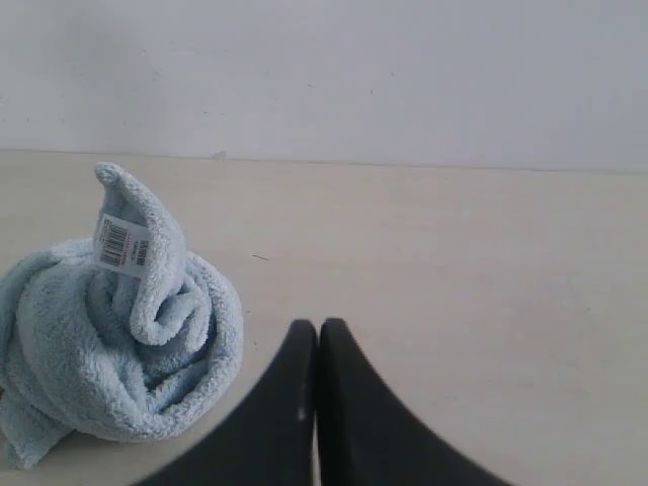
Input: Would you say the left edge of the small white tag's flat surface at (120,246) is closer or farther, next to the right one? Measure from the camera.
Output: farther
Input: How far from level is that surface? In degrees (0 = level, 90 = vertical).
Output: 70°
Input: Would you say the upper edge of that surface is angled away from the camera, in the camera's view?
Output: no
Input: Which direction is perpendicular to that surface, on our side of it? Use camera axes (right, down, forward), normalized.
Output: (-0.19, 0.20, -0.96)
